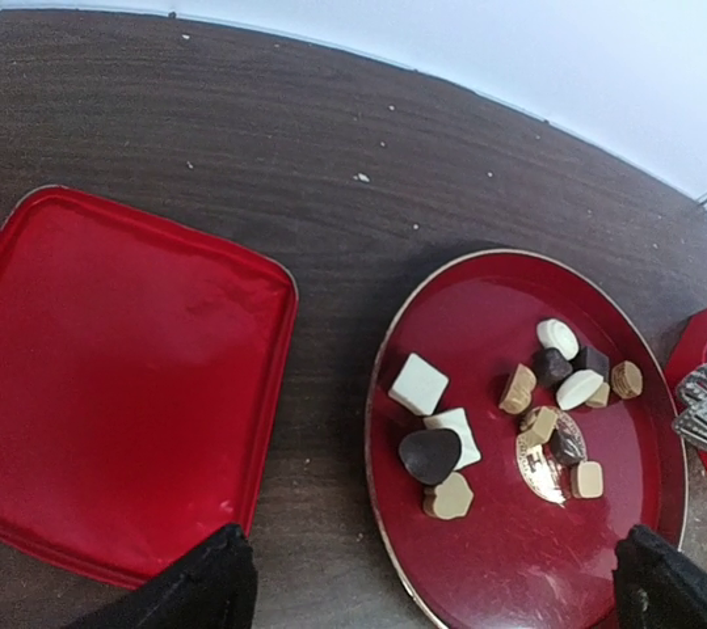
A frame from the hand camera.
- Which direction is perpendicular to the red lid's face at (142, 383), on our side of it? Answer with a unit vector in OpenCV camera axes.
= [0.32, -0.41, -0.85]
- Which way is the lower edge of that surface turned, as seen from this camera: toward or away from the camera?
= Toward
